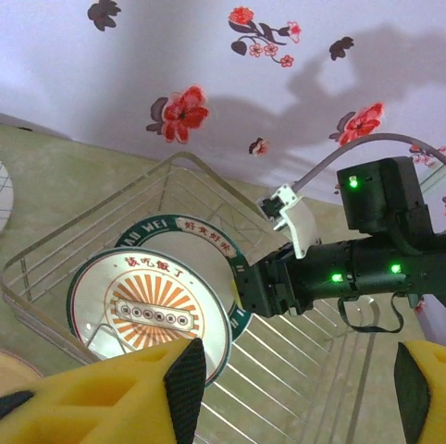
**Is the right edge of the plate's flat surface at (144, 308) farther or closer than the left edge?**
Closer.

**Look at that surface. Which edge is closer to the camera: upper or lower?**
Upper.

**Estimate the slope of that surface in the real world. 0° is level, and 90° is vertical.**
71°.

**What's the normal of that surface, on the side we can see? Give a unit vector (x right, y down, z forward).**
[-0.31, 0.31, -0.90]

